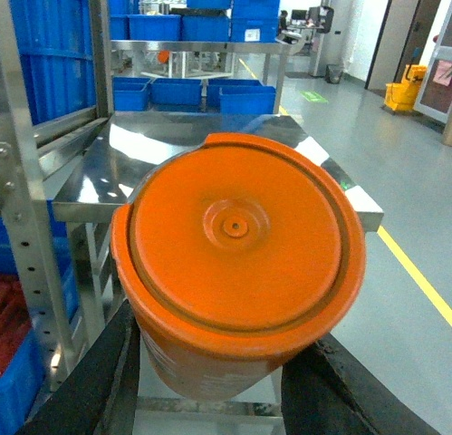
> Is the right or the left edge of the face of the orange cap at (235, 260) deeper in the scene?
right
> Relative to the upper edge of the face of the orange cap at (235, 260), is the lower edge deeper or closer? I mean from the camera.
closer
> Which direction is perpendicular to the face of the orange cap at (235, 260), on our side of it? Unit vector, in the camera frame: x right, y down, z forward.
x=0.18, y=-0.37, z=-0.91
